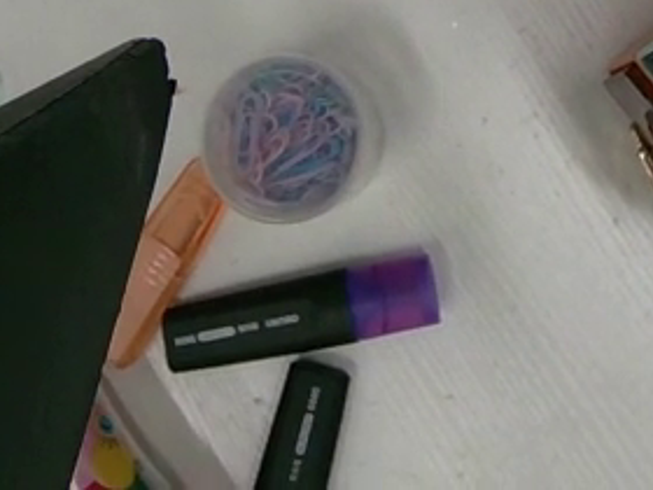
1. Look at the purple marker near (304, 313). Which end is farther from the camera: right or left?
the left end
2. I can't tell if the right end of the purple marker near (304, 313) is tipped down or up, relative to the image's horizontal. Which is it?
up
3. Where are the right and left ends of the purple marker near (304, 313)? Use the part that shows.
(436, 283) and (164, 344)
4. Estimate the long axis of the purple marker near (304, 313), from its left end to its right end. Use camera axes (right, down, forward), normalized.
[0.96, -0.19, -0.23]
